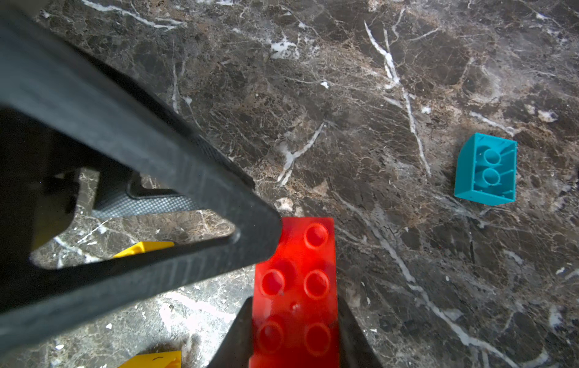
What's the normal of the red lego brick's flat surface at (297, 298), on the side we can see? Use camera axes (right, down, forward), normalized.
x=-0.06, y=-0.36, z=-0.93
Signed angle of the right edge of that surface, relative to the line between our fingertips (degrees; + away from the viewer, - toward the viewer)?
-3
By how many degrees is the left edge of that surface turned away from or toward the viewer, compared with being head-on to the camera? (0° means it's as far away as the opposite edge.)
Away by 2°.
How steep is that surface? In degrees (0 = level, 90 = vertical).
7°.
